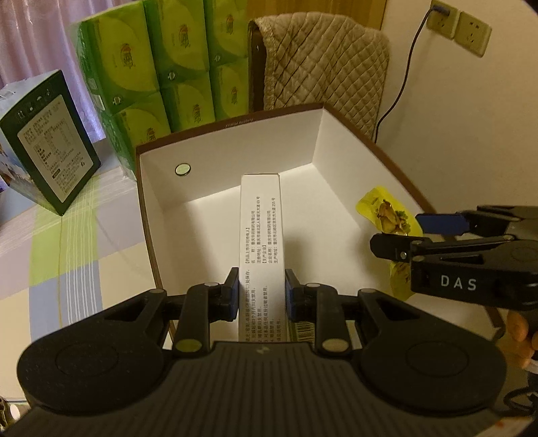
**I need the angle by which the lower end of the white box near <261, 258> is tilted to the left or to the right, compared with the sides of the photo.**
1° right.

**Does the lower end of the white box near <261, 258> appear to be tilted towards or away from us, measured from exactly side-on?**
Towards.

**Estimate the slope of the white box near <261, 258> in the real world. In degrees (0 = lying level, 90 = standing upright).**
8°.

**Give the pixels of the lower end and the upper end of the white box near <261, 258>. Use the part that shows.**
<263, 342> and <259, 174>

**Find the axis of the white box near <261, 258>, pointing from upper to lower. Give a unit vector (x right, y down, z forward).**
[0.03, 0.90, -0.43]

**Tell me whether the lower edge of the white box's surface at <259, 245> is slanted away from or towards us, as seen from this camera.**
Towards.

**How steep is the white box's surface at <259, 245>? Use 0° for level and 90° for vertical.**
8°.

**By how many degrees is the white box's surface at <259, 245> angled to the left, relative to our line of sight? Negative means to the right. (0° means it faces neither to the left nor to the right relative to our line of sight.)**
0

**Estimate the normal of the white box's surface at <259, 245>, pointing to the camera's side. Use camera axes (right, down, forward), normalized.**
[0.04, -0.43, -0.90]

